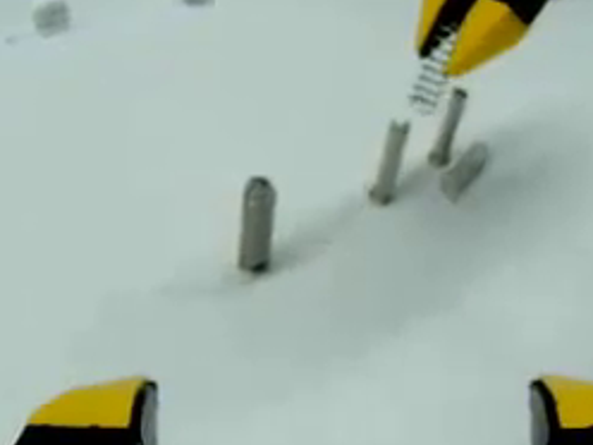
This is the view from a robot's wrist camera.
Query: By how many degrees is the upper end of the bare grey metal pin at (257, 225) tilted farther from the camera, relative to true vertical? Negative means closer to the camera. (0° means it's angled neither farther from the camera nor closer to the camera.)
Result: 2
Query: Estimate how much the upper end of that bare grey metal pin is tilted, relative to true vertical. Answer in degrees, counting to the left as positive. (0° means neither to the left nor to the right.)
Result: -1
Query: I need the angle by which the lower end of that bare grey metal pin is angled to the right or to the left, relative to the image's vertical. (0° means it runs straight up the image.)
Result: 5 deg left.
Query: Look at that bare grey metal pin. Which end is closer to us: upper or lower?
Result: Upper.
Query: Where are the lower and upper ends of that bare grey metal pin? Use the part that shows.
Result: (253, 272) and (261, 179)
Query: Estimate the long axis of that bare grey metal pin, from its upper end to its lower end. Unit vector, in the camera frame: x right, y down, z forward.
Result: x=-0.11, y=0.72, z=0.69
